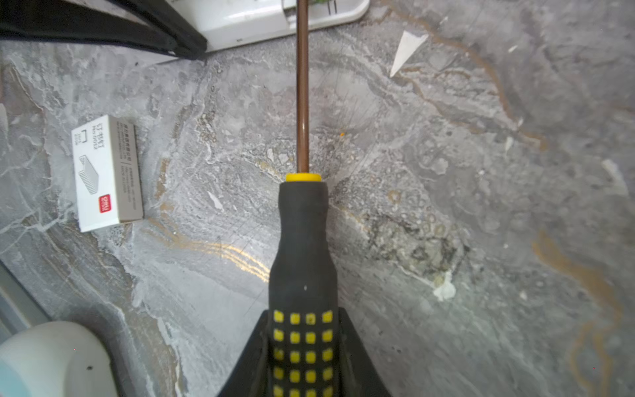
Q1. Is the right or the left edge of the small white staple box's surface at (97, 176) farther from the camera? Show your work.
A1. Normal (right, down, forward): [-0.20, -0.03, -0.98]
Result: the left edge

